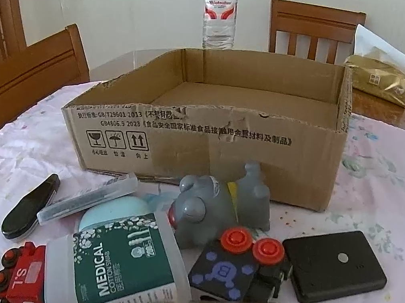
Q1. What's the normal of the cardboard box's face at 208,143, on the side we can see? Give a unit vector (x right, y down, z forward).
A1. [-0.38, 0.49, -0.78]

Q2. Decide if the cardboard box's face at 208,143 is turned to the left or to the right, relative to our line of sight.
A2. left

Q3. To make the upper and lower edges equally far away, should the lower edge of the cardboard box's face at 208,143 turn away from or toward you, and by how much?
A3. turn it 30 degrees toward me

